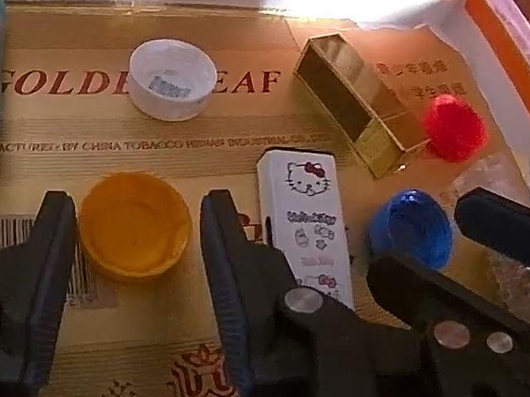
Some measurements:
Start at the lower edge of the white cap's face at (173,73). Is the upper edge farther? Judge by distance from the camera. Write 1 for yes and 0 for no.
1
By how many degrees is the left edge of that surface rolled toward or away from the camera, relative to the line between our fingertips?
9° toward the camera
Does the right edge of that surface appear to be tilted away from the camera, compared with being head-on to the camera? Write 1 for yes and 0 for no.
1
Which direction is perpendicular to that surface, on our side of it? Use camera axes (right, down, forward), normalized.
x=0.37, y=-0.44, z=-0.82
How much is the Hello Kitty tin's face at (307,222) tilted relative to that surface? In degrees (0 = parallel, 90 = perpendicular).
3°
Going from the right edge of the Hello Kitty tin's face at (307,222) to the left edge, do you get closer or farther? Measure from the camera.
closer
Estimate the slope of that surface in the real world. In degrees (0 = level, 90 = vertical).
4°
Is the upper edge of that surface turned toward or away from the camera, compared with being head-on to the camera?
away from the camera
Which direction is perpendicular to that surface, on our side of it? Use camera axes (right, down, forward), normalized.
x=0.39, y=-0.40, z=-0.83
